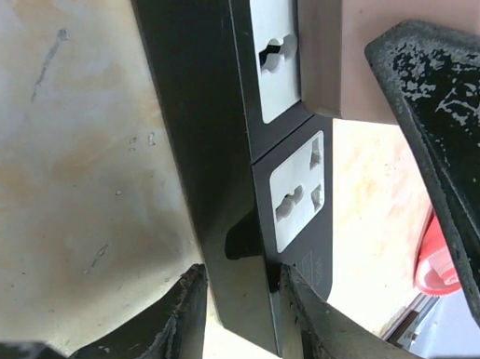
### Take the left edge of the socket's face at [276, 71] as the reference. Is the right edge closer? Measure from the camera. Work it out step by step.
Normal (right, down, forward): (0.73, 0.26, -0.64)
Result: No

